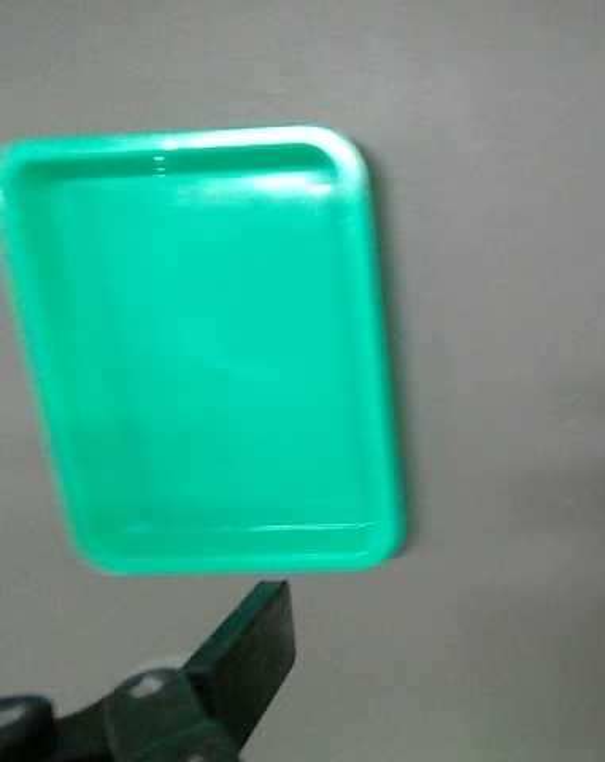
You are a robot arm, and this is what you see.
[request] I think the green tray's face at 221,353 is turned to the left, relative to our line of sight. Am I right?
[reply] Yes.
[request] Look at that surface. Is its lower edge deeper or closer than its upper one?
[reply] Deeper.
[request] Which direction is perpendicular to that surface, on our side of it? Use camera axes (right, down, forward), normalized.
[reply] x=-0.35, y=0.23, z=-0.91
